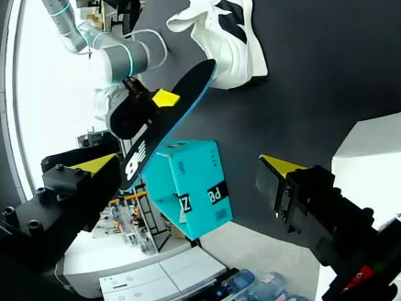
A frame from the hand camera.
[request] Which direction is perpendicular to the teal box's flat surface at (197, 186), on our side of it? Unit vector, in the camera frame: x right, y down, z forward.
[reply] (0.53, 0.03, -0.85)
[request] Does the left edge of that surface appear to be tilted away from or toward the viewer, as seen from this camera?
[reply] toward the viewer
